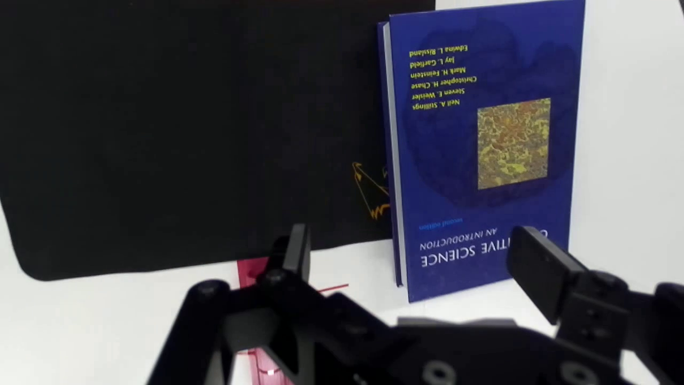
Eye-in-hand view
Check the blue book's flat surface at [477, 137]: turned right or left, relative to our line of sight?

right

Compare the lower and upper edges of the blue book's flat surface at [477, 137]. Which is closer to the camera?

upper

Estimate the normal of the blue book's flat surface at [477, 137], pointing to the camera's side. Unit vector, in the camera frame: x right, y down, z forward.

[0.23, 0.26, -0.94]

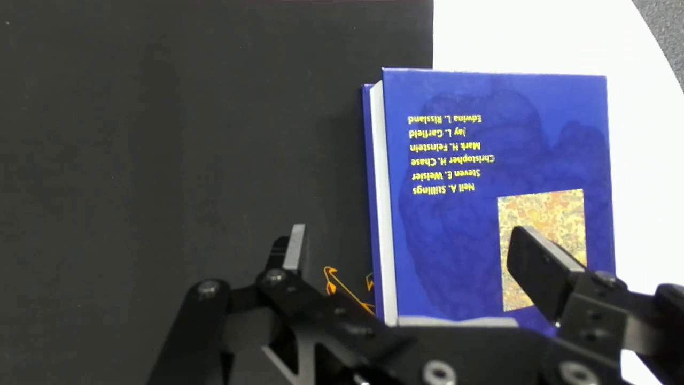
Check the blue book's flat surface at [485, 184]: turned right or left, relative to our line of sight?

right

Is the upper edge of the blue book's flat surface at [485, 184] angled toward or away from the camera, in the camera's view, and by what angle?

1° away

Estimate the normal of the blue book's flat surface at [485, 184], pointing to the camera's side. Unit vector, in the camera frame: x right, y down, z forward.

[0.32, 0.00, -0.95]

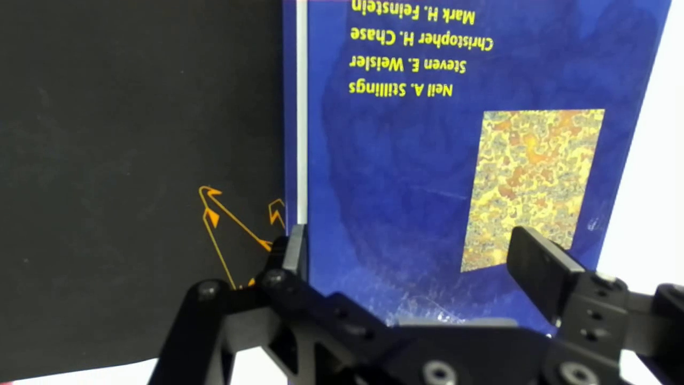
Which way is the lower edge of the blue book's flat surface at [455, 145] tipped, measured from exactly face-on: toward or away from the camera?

away

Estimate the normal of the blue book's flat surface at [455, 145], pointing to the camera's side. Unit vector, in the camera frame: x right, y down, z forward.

[0.37, 0.30, -0.88]

